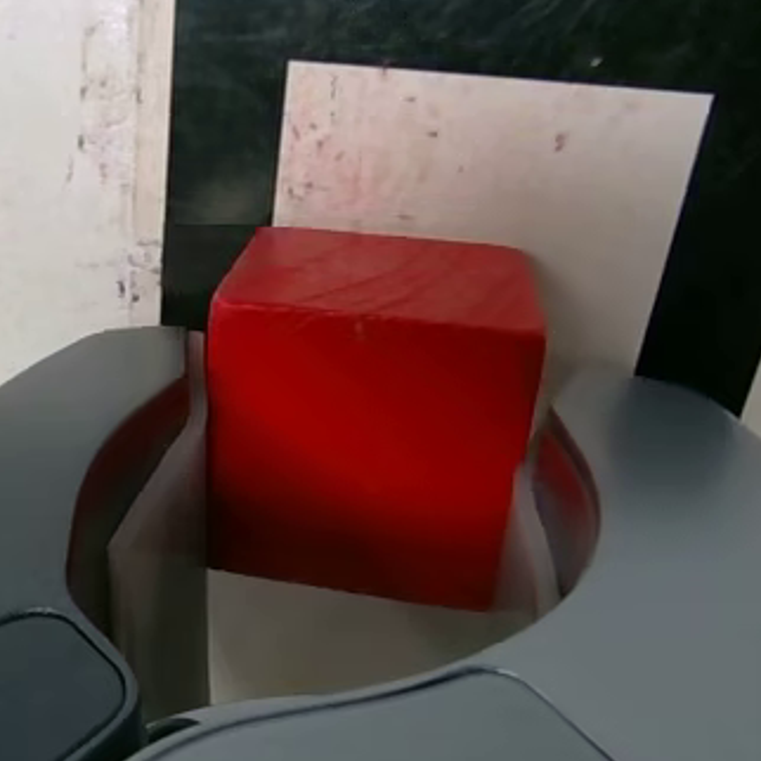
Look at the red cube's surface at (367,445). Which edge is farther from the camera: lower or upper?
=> lower
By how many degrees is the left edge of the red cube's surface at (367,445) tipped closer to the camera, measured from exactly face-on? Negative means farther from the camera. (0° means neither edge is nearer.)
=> -4
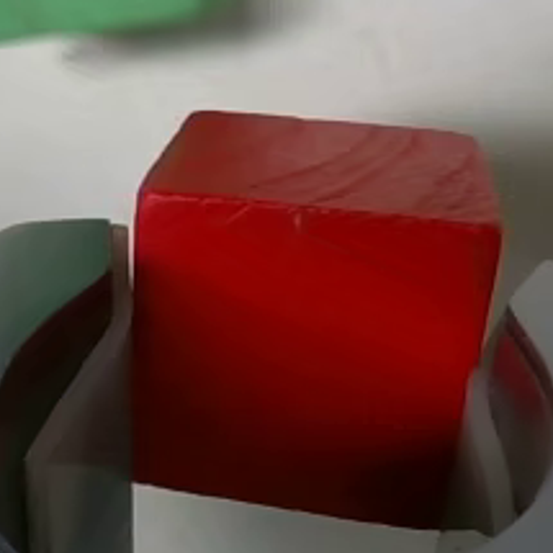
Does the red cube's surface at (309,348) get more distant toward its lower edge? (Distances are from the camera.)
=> yes
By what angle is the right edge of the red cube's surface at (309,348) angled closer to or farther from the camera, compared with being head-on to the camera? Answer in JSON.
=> {"direction": "closer", "degrees": 7}
